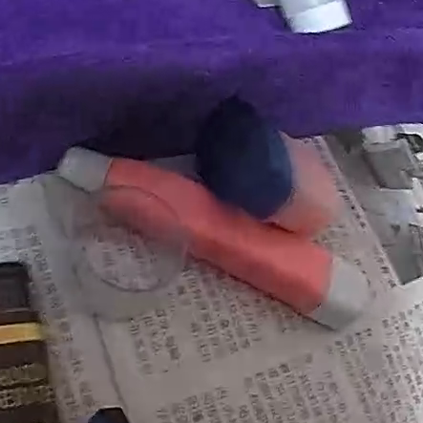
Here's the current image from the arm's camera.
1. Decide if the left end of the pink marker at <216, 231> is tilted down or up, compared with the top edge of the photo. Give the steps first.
Ends: left <62, 158>; right <363, 312>
Result: Up
